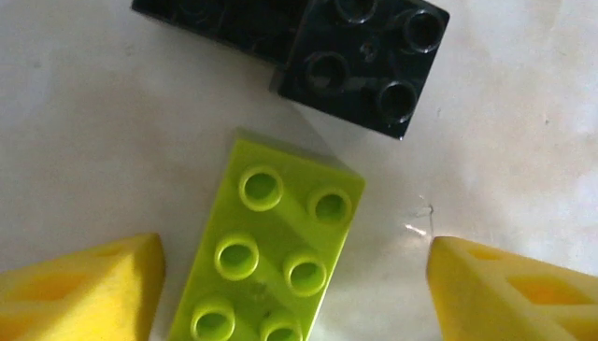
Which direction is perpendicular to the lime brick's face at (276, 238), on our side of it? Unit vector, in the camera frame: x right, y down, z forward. (0.18, 0.23, -0.96)
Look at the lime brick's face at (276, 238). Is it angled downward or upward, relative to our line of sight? Down.
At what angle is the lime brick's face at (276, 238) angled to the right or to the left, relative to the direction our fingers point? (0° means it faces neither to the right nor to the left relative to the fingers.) 10° right.
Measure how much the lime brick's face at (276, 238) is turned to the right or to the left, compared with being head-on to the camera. 7° right.
